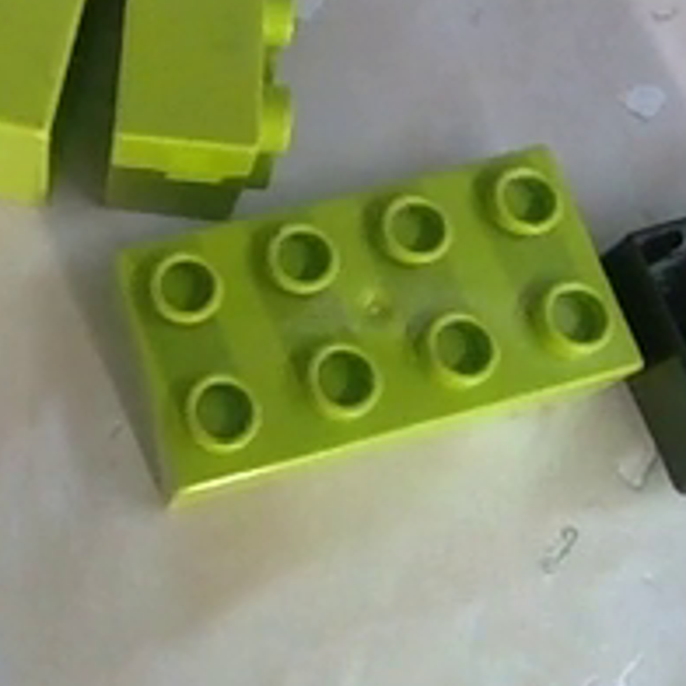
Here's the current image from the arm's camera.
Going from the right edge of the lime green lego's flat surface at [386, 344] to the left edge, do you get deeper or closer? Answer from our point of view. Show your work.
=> Normal (right, down, forward): (0.19, -0.25, -0.95)
Result: closer
